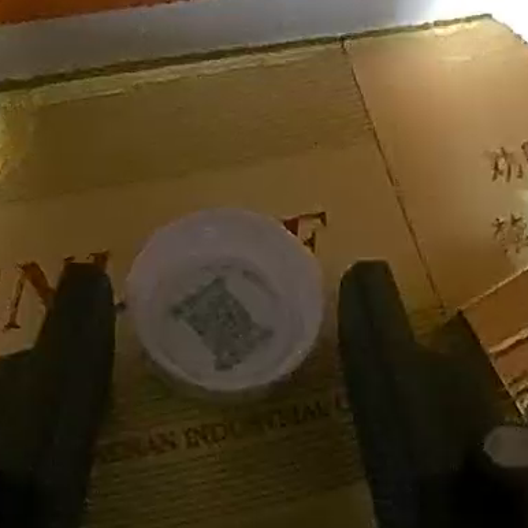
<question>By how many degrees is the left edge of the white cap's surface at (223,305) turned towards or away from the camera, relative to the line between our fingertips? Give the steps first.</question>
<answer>Normal (right, down, forward): [0.09, -0.18, -0.98]
Line between the fingertips: [1.00, 0.00, 0.05]
Result: Towards the camera by 3 degrees.</answer>
